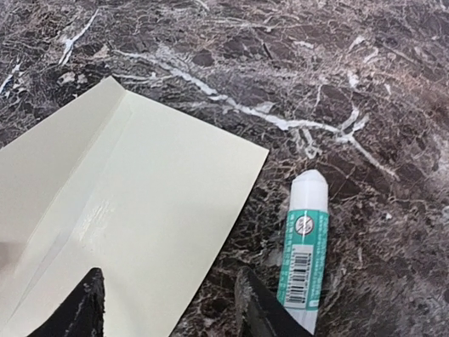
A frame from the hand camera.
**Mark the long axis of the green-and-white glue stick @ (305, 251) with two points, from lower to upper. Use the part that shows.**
(294, 333) and (308, 170)

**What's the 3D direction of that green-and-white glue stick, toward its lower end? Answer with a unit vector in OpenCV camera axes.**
x=-0.10, y=0.94, z=-0.33

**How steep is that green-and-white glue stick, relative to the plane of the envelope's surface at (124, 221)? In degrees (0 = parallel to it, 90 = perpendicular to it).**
1°

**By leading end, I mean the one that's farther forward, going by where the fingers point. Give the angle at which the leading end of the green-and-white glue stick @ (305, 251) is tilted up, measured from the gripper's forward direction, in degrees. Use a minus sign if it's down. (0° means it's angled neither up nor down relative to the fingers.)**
39

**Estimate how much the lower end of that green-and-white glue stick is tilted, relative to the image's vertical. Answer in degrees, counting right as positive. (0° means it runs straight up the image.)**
-5

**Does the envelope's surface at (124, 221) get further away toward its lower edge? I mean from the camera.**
no

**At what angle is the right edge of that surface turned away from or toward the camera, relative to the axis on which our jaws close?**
9° toward

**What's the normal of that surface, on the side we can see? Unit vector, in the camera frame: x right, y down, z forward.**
x=0.01, y=-0.32, z=-0.95

